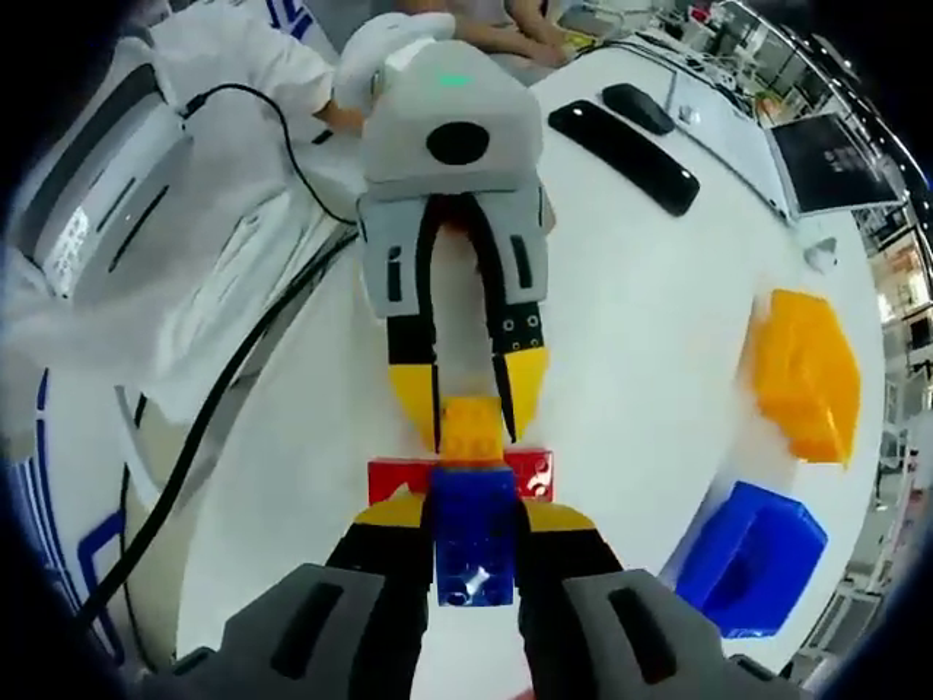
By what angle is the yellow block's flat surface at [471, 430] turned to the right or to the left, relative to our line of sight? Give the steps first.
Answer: Normal (right, down, forward): (0.06, -0.21, -0.98)
Result: 4° right
